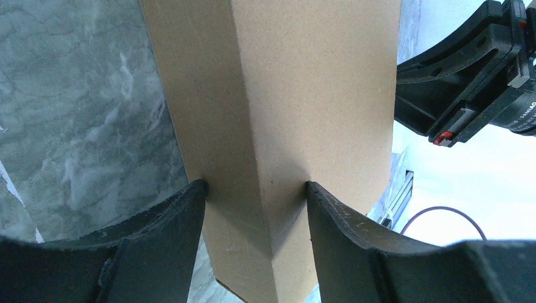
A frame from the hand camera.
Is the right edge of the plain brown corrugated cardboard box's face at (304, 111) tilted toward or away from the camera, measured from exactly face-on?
Away
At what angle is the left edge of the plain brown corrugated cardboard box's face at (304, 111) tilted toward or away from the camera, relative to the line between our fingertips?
49° toward
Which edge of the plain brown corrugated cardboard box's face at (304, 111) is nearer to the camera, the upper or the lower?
Upper
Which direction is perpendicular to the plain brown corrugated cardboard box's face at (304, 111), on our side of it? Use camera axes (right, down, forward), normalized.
x=0.75, y=0.17, z=-0.64
